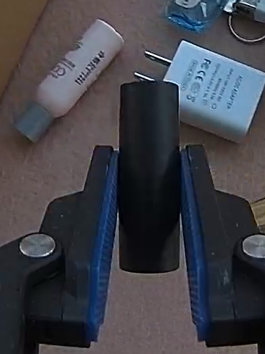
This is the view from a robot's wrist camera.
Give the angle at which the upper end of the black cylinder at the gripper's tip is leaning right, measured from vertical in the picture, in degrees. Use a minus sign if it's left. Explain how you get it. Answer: Ends: upper column 153, row 81; lower column 146, row 273
Result: 2
